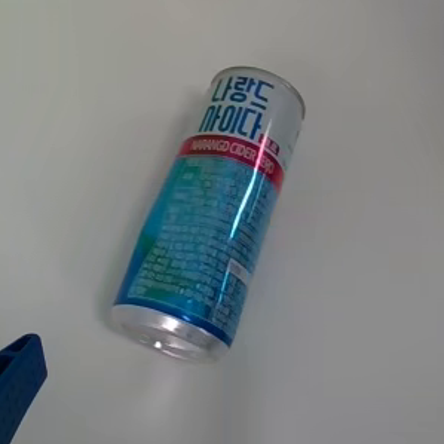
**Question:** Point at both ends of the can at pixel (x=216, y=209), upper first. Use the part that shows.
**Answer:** (x=269, y=72) and (x=161, y=352)

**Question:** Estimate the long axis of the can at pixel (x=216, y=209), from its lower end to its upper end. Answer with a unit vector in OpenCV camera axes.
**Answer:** x=0.32, y=-0.87, z=0.38

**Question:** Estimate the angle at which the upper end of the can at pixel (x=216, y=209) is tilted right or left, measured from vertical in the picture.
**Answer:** Right by 21 degrees.

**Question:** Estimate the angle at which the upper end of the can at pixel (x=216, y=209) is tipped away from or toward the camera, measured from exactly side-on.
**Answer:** Away from the camera by 25 degrees.

